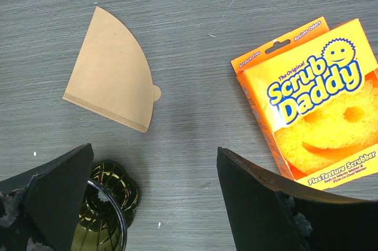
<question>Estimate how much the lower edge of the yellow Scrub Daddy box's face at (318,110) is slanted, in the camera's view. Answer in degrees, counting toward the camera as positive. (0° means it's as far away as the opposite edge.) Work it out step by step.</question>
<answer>Normal (right, down, forward): (-0.01, 0.08, -1.00)
Result: -1</answer>
